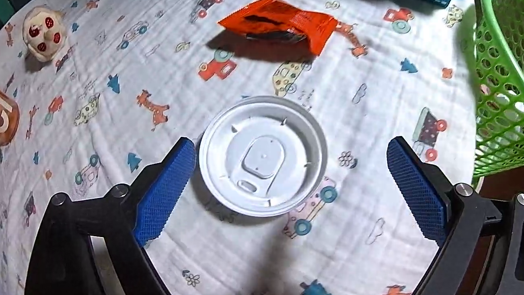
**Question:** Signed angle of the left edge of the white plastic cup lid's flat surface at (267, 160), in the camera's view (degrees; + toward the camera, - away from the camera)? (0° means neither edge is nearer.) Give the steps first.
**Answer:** Normal (right, down, forward): [-0.13, -0.29, -0.95]
Result: -6

